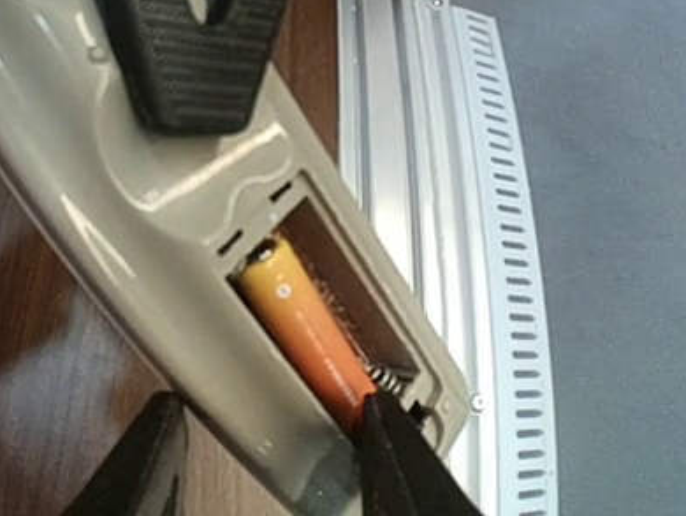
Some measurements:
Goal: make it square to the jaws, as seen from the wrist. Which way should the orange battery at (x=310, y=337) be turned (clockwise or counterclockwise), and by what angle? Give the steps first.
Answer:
Ends: upper (x=255, y=249); lower (x=366, y=423)
Axis, lower to upper (right, down, forward): (-0.48, -0.81, -0.34)
Fingers: (-0.10, -0.62, 0.78)
Result: turn it 32° CW
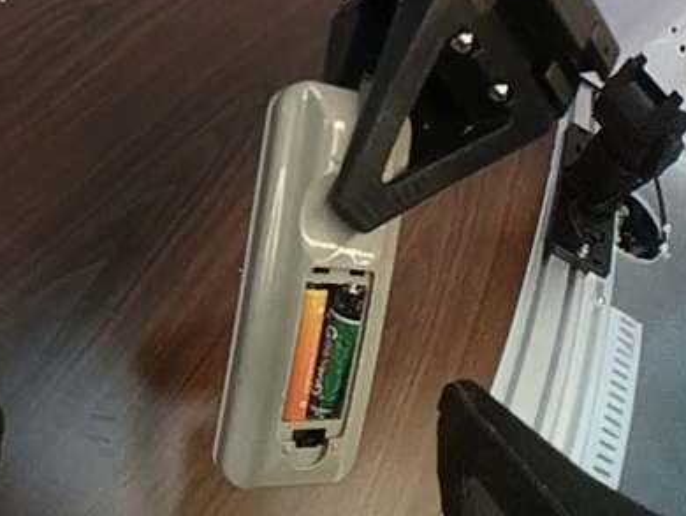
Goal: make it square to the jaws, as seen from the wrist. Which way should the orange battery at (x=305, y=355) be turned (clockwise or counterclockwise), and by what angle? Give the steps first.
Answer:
Ends: upper (x=317, y=288); lower (x=292, y=422)
Axis, lower to upper (right, down, forward): (0.15, -0.98, -0.09)
Fingers: (-0.18, -0.62, 0.76)
Result: turn it 10° CCW
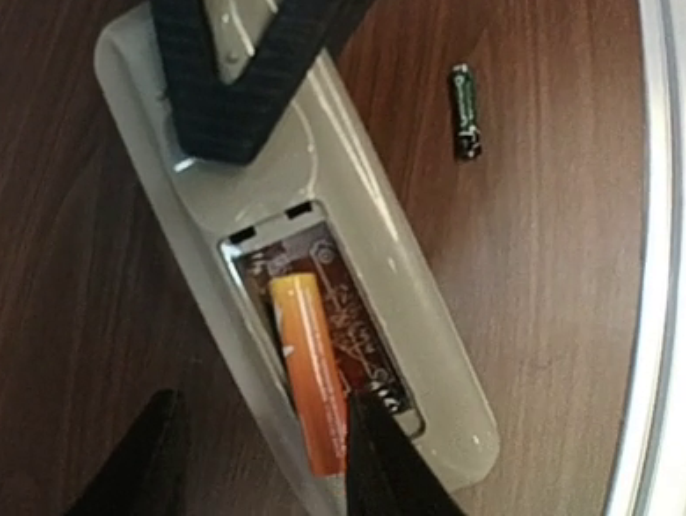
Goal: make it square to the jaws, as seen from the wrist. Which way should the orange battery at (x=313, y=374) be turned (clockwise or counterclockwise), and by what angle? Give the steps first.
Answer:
Ends: upper (x=291, y=275); lower (x=334, y=474)
Axis, lower to upper (right, down, forward): (-0.22, -0.97, -0.06)
Fingers: (-0.11, -0.62, 0.78)
Result: turn it 15° CW
